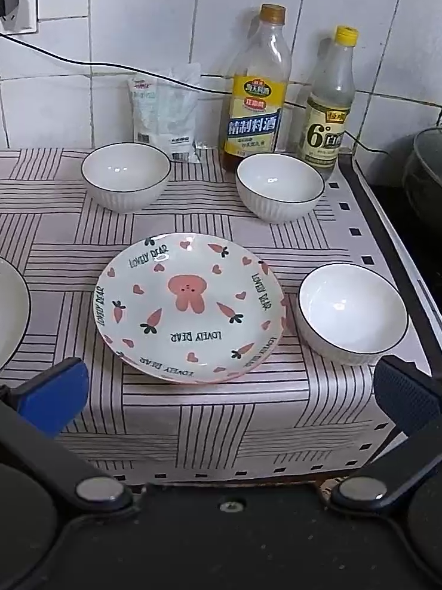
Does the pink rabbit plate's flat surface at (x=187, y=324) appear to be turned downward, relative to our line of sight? No.
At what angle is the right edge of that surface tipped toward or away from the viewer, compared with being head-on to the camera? 3° away.
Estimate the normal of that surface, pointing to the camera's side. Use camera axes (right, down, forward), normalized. (0.09, -0.65, -0.75)
